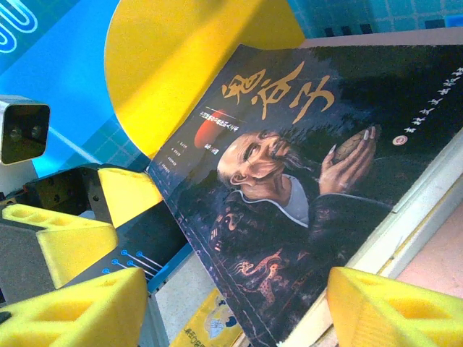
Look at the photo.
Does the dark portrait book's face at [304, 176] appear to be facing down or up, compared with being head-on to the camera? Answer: up
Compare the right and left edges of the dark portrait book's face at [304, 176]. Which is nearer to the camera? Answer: right
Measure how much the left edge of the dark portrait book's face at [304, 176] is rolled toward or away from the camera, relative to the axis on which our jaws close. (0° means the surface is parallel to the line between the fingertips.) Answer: away by 38 deg
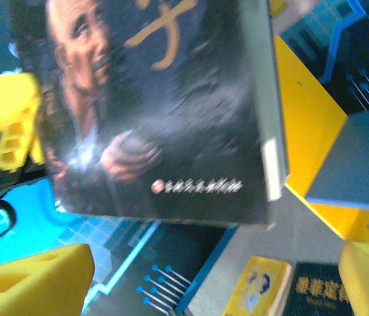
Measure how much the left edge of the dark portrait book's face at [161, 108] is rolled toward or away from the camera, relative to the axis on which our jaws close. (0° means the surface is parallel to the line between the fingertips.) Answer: away by 29 deg
